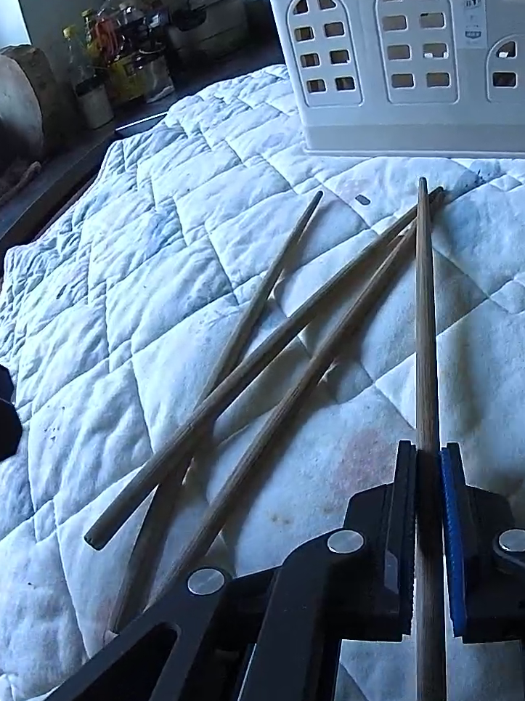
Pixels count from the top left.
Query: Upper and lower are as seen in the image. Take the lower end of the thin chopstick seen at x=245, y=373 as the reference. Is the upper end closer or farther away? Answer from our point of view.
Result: farther away
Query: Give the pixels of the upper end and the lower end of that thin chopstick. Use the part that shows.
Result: x=417, y=210 and x=91, y=547
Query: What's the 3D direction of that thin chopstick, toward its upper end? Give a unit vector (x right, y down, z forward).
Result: x=0.68, y=-0.66, z=0.32
